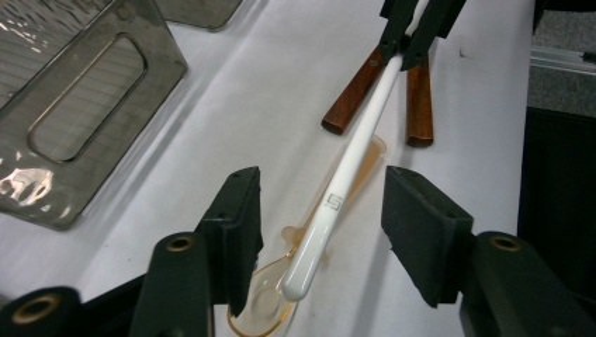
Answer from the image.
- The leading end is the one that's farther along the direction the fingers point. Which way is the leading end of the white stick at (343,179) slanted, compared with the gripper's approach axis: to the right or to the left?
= Right
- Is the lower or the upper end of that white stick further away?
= Upper
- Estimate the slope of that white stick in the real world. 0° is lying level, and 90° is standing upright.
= 7 degrees
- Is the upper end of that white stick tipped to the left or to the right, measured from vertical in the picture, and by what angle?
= 24 degrees right
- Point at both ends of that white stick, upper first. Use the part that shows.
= (398,54) and (289,300)
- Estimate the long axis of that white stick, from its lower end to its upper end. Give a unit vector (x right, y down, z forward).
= (0.42, -0.76, 0.49)
